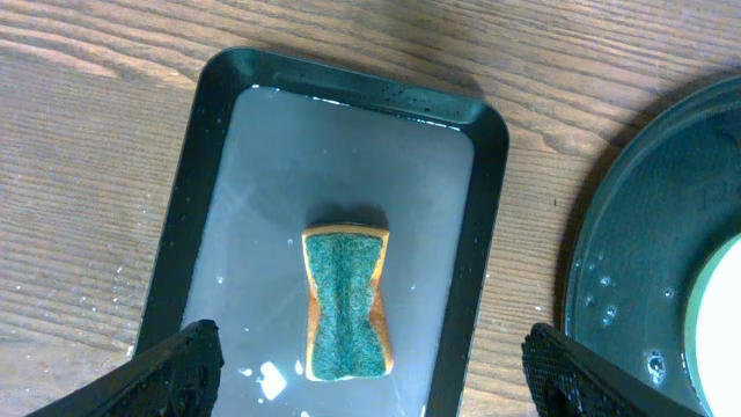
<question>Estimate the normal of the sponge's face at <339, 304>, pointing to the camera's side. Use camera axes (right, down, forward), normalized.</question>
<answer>[0.03, -0.09, -1.00]</answer>
